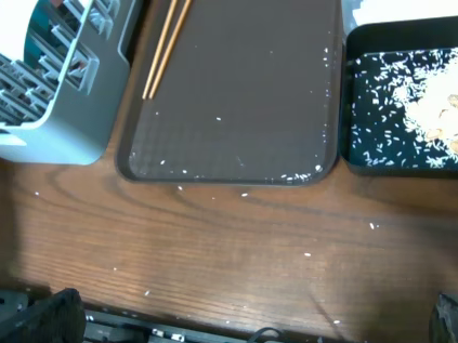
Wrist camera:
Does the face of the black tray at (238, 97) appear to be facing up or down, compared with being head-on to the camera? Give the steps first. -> Normal (right, down, forward): [-0.34, -0.39, -0.86]
Result: up
